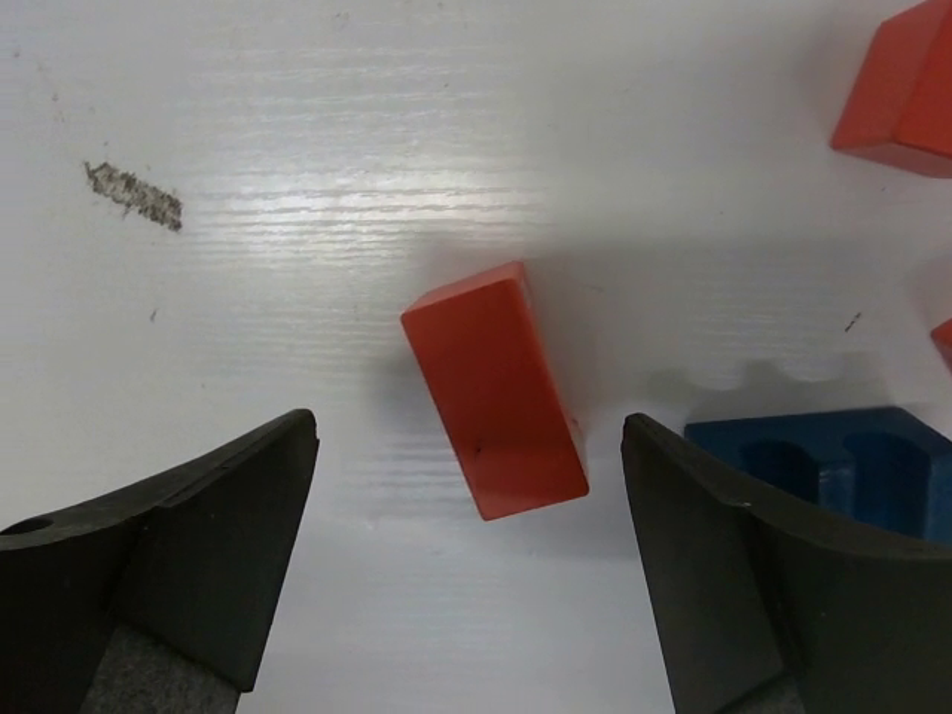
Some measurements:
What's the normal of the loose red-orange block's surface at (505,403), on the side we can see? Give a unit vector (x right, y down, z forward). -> (-0.18, 0.28, -0.94)
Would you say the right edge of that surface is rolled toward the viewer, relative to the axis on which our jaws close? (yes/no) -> yes
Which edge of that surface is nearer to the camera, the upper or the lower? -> upper
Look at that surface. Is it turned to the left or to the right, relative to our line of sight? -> left
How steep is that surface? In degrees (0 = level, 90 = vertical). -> 2°
